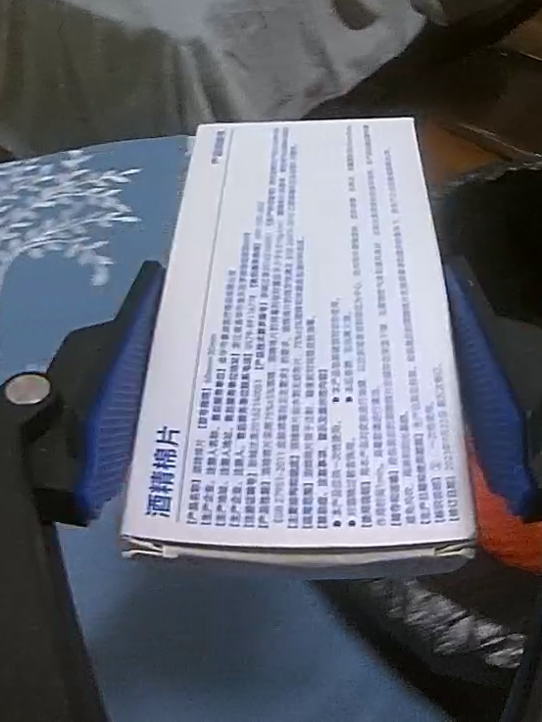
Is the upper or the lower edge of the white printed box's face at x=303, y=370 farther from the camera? Upper.
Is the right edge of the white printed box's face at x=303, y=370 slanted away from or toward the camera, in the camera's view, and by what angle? Toward by 1°.
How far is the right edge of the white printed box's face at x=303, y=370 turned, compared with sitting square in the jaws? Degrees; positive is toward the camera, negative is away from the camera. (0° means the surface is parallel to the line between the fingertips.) 1
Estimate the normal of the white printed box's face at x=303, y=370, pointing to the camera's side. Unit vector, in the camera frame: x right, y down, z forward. [-0.05, -0.47, -0.88]
